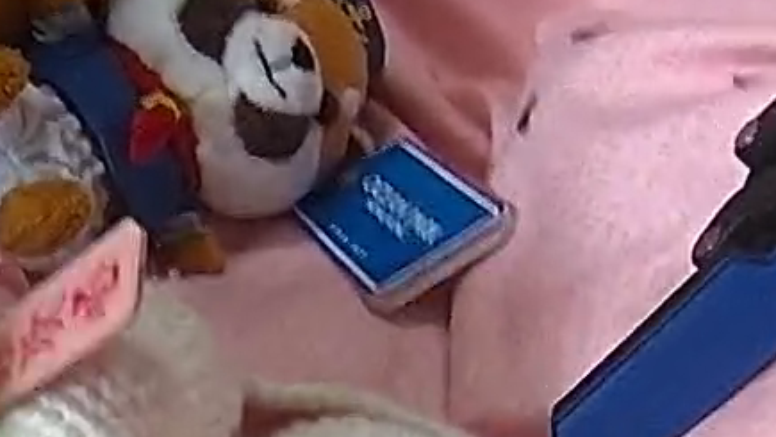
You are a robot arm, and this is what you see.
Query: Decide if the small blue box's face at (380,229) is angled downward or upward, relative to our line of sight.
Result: up
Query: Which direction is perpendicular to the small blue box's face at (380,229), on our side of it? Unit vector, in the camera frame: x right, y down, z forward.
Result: x=-0.35, y=-0.78, z=-0.52
